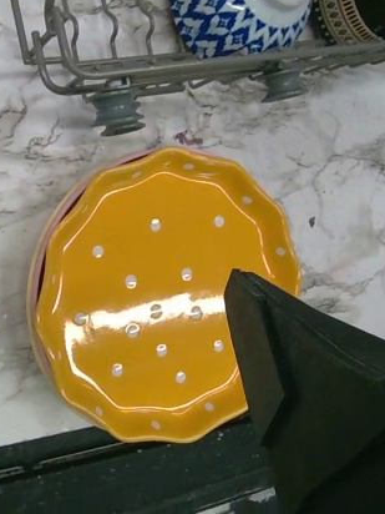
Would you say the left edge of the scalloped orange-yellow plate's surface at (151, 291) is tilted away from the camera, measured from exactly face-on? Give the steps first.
Normal (right, down, forward): (0.51, 0.10, -0.85)
Result: No
